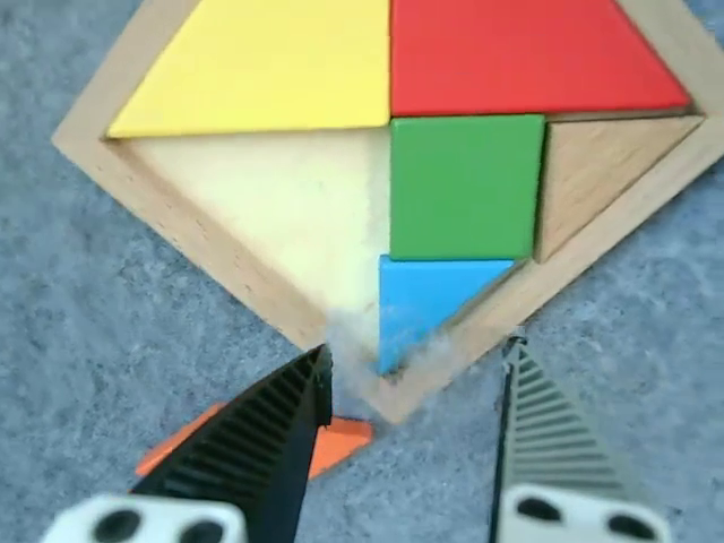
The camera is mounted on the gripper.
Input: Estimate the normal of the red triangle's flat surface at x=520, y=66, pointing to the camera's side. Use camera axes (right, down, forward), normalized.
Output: x=-0.04, y=0.35, z=-0.94
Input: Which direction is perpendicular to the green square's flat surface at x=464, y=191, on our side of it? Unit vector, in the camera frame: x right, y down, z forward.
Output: x=-0.08, y=0.37, z=-0.92
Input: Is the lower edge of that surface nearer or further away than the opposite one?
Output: Further away
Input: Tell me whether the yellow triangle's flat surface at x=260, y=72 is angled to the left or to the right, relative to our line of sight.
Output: To the left
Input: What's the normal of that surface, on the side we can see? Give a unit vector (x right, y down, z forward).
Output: x=-0.10, y=0.37, z=-0.92
